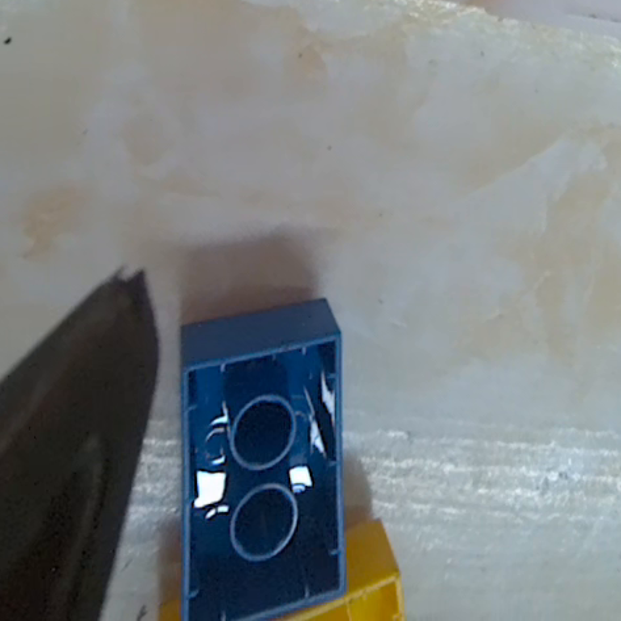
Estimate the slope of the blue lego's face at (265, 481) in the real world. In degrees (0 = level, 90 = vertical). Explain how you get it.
Normal (right, down, forward): [0.14, 0.31, -0.94]
Up: [0.16, 0.34, -0.93]
Result: 2 degrees

